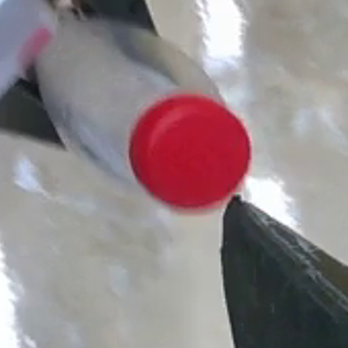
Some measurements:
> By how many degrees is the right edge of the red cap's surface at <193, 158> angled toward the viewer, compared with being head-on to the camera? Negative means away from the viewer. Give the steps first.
Normal (right, down, forward): [0.22, 0.27, -0.94]
Result: -15
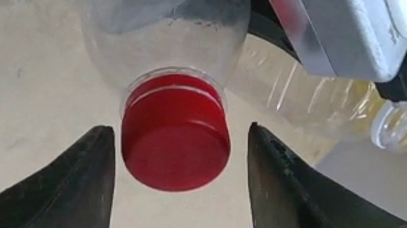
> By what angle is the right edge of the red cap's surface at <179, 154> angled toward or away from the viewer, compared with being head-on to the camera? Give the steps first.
Normal (right, down, forward): [0.12, 0.60, -0.79]
Result: away by 7°
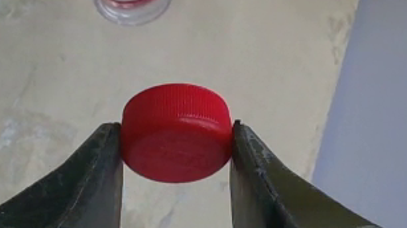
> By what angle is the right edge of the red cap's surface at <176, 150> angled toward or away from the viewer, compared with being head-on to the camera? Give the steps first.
Normal (right, down, forward): [0.07, 0.77, -0.63]
Result: away by 3°
